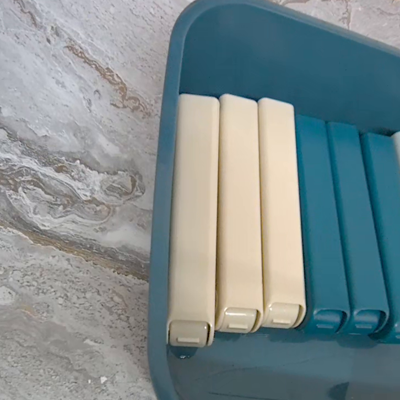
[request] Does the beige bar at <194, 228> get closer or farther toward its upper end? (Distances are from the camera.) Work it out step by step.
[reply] Ends: upper <198, 95>; lower <191, 346>
Axis, lower to upper (right, down, forward): x=0.03, y=-0.90, z=0.44
Result: Farther.
